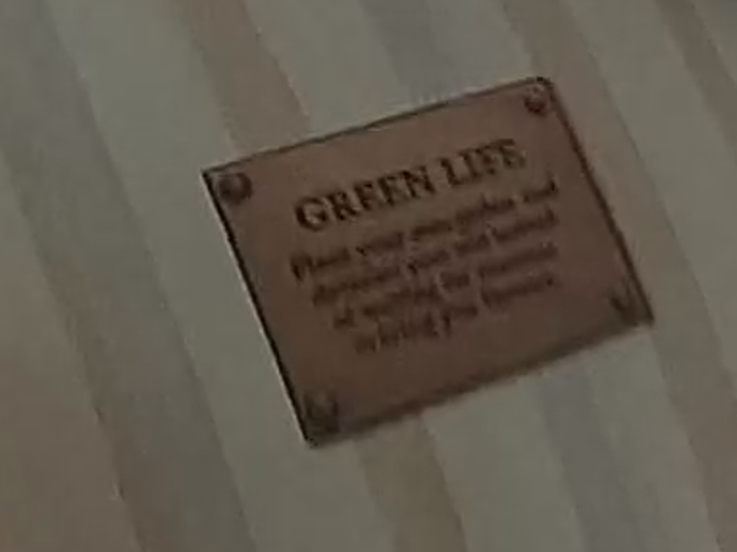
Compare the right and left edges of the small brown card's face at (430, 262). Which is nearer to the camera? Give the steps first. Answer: Normal (right, down, forward): [0.32, -0.30, -0.90]
Result: the left edge
